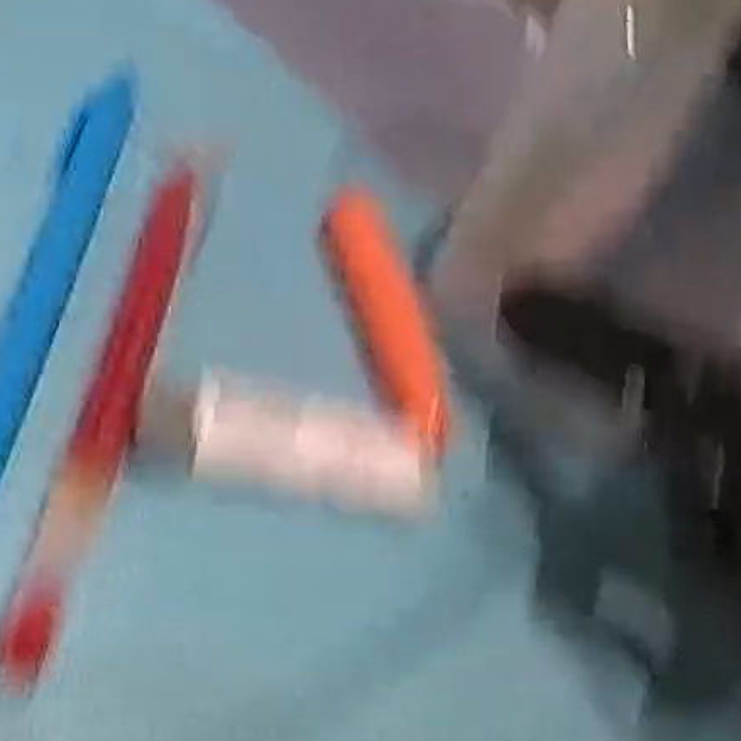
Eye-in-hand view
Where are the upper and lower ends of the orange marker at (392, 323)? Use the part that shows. (339, 191) and (438, 458)
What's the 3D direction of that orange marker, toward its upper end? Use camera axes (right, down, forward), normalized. (-0.27, -0.79, 0.55)
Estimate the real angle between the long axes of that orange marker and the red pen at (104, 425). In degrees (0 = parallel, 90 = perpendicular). 23 degrees
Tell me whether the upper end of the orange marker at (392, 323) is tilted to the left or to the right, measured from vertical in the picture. to the left
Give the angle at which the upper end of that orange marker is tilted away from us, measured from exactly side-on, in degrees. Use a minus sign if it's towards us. 36
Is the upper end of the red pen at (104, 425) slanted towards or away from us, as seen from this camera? away from us
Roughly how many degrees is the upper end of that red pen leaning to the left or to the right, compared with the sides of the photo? 20 degrees to the right
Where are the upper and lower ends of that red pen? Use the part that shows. (190, 159) and (3, 686)
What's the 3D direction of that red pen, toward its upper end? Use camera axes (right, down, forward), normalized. (0.11, -0.73, 0.68)
